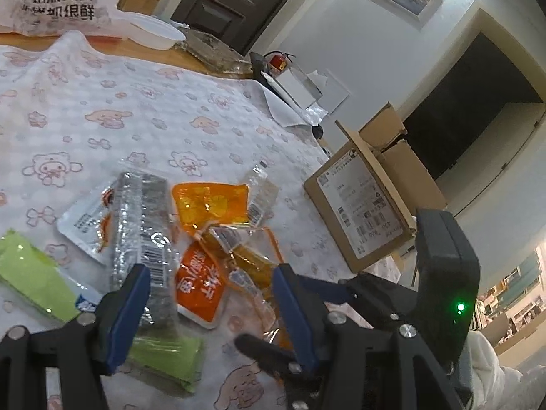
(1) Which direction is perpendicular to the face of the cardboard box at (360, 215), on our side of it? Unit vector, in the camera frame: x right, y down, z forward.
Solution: [-0.63, 0.04, -0.78]
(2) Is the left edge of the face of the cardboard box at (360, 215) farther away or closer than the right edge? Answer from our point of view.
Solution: farther away
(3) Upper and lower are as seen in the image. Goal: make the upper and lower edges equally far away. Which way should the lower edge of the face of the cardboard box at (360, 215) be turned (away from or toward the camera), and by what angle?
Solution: turn it 4° toward the camera
